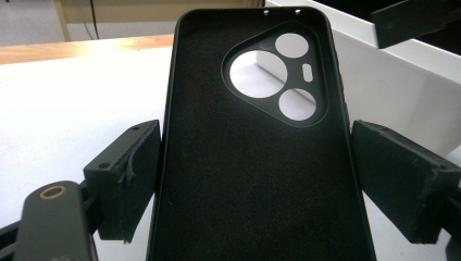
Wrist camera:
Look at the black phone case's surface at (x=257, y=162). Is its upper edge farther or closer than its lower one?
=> Farther.
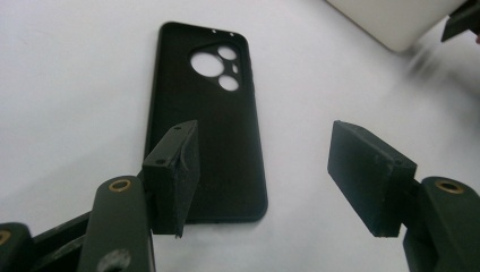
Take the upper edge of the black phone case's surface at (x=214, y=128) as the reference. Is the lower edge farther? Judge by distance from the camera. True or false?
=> False.
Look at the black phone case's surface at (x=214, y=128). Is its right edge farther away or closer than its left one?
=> Farther away.
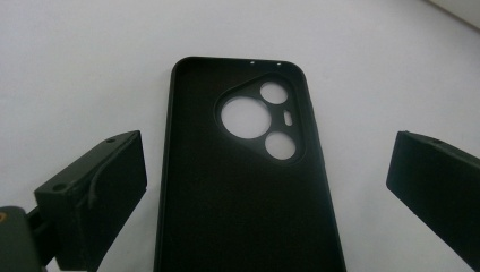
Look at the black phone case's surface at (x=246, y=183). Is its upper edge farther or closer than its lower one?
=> Farther.
